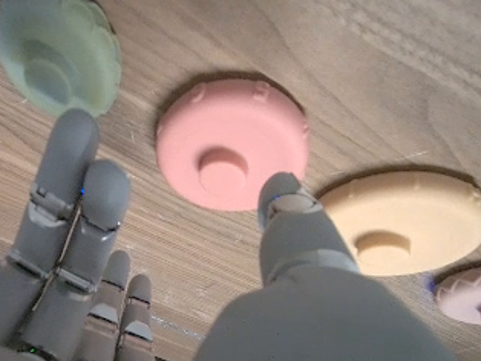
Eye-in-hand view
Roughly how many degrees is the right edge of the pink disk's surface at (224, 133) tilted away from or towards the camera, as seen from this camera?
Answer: 10° towards the camera
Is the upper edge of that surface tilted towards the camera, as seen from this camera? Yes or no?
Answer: Yes
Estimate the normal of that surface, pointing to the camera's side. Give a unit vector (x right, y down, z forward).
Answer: [-0.12, 0.71, -0.69]
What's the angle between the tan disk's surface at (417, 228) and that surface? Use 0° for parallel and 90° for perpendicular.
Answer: 3°
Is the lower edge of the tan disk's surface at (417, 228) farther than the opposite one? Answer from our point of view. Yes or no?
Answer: Yes
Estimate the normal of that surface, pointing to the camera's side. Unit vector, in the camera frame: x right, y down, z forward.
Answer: [-0.07, 0.74, -0.67]
